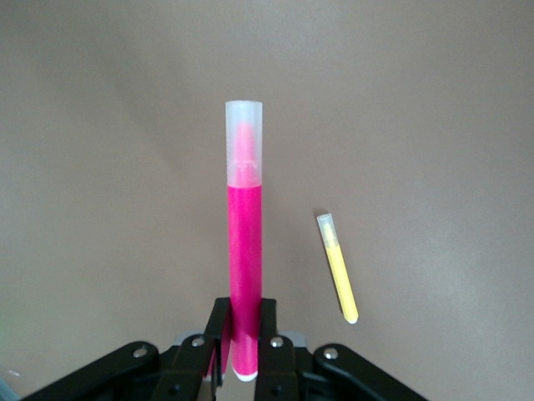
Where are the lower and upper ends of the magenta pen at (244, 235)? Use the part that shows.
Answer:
(246, 380) and (243, 100)
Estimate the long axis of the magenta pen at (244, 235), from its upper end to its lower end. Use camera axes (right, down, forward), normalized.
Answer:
(-0.01, 0.98, 0.22)
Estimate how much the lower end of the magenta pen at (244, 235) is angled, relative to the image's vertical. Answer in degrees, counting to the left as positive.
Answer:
-1
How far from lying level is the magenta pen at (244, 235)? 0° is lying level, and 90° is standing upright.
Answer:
2 degrees.
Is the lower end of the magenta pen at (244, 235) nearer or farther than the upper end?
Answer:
Farther.
